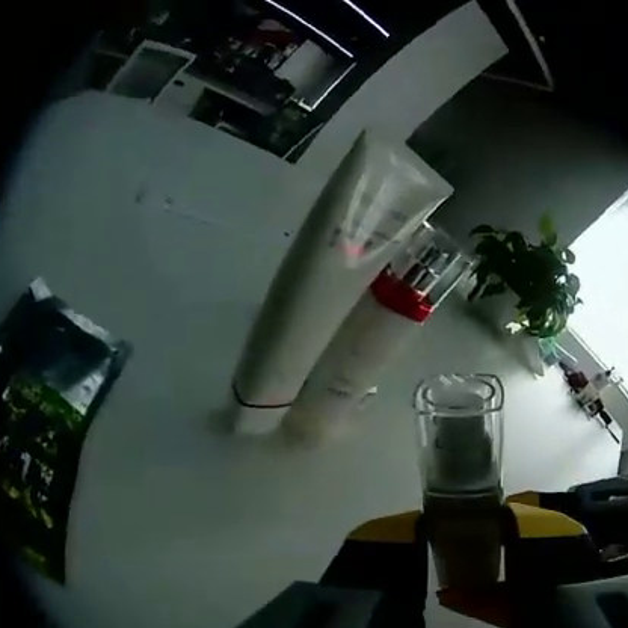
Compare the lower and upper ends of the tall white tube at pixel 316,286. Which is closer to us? upper
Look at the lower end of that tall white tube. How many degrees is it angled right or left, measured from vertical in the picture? left by 32°
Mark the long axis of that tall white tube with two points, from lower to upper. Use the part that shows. 242,434 and 416,154
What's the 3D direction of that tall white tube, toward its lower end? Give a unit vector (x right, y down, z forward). x=-0.48, y=0.76, z=0.44
